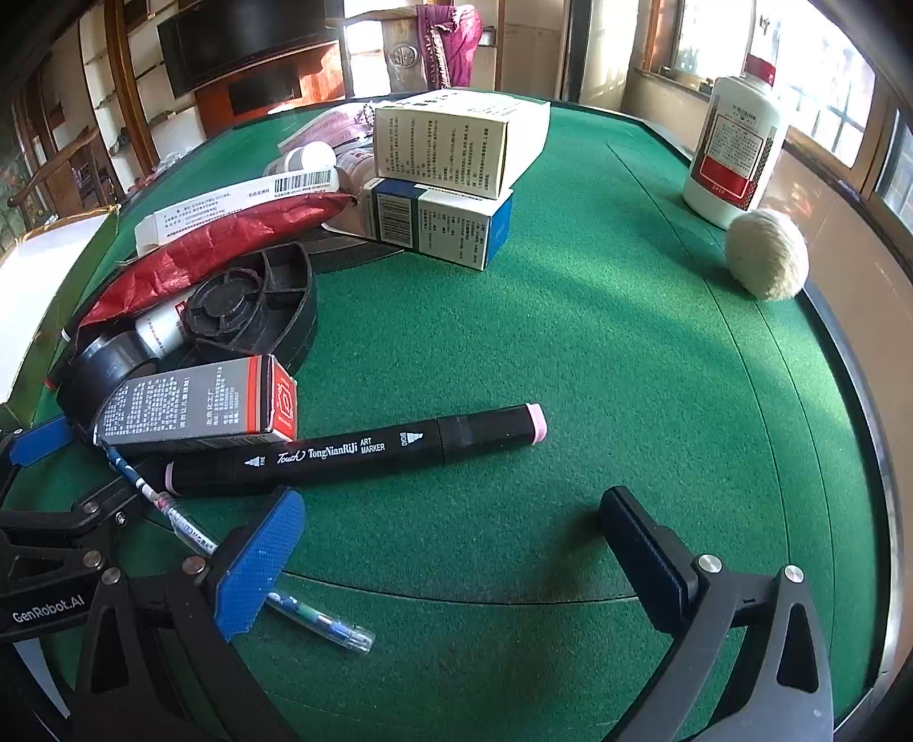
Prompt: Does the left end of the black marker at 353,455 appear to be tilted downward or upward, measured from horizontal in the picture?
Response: downward

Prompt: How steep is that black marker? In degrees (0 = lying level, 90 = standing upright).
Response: 1°

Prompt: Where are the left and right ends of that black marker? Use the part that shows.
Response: 164,476 and 545,422

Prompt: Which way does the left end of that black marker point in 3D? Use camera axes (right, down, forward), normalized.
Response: (-0.98, 0.15, -0.14)

